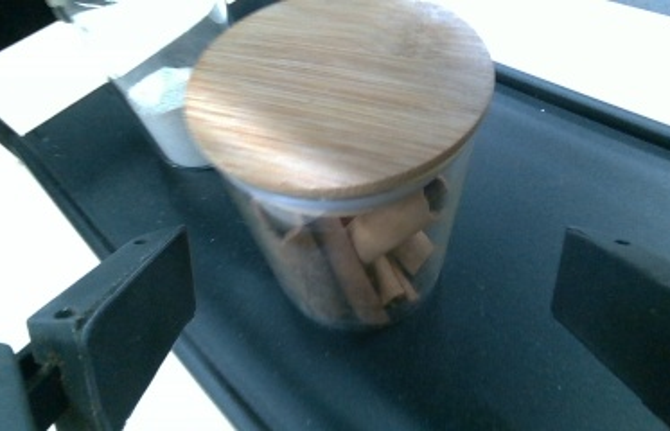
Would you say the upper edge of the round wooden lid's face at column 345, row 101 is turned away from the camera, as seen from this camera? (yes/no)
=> Yes
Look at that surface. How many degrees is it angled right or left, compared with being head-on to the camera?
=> Left by 8°
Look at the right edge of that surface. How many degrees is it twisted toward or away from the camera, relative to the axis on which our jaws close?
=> Toward by 7°
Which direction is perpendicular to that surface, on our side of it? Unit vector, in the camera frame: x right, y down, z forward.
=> x=-0.11, y=-0.52, z=-0.85
